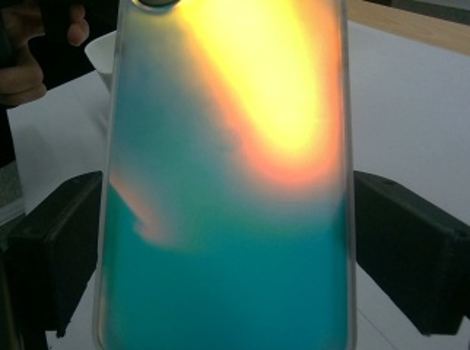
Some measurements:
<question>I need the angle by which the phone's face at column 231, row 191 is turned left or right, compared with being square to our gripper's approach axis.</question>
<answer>2° left.</answer>
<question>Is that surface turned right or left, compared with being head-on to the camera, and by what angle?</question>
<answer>5° right.</answer>
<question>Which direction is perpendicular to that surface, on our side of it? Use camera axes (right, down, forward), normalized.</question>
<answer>[0.09, -0.16, -0.98]</answer>
